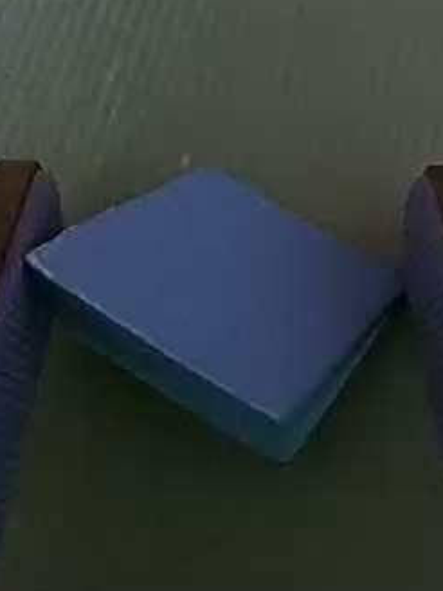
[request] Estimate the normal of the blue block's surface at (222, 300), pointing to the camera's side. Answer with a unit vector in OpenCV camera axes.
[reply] [0.21, -0.57, -0.79]
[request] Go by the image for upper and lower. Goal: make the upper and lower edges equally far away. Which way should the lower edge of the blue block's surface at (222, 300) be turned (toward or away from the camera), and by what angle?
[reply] turn it away from the camera by 36 degrees
